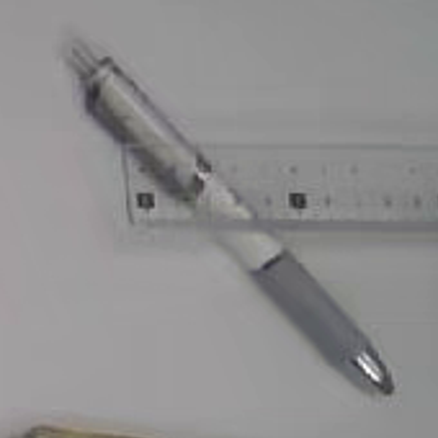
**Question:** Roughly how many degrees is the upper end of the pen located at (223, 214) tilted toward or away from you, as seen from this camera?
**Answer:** 3 degrees toward me

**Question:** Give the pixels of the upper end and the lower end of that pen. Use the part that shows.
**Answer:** (66, 46) and (390, 392)

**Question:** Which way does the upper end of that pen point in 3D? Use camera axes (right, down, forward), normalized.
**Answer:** [-0.65, -0.76, -0.06]

